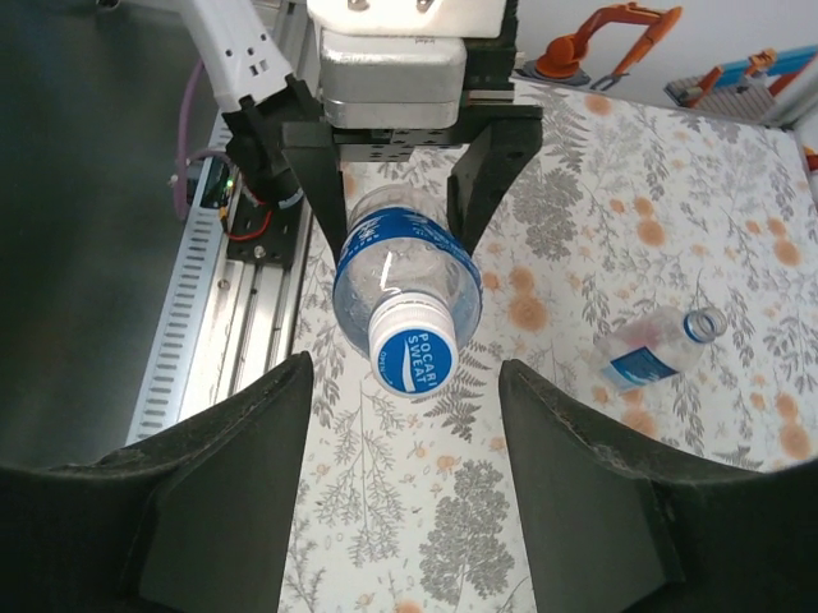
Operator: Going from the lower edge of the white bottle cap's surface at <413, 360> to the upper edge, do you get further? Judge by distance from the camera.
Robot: Nope.
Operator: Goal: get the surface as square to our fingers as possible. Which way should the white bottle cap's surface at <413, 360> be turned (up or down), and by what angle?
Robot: Turn it down by 26°.
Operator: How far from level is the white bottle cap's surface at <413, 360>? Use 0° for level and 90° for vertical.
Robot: 47°.
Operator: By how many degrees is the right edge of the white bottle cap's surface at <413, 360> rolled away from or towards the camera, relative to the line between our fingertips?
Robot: Away from the camera by 5°.
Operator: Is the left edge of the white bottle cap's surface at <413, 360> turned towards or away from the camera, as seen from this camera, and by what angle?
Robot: Towards the camera by 5°.
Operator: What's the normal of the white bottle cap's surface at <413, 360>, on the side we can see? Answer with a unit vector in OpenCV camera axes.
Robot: x=0.07, y=0.40, z=-0.91
